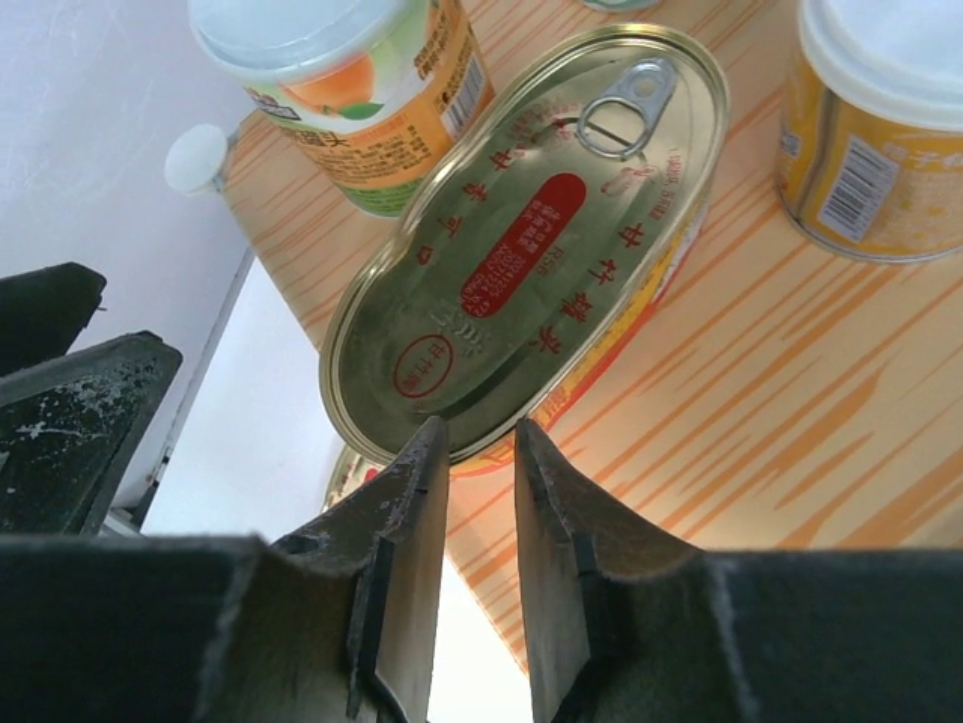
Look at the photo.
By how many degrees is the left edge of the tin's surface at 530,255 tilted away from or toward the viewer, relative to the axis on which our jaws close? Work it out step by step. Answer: Normal (right, down, forward): (-0.30, -0.23, -0.92)
Line between the fingertips: (1.00, 0.00, 0.00)
Result: 18° away from the viewer
